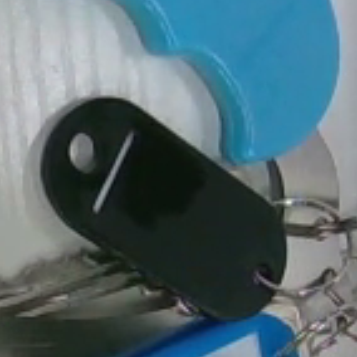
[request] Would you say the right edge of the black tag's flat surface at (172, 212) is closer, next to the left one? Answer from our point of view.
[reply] Nope
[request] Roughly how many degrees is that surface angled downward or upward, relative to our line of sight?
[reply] Up by 1°
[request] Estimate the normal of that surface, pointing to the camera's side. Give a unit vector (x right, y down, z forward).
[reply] [0.57, -0.04, -0.82]
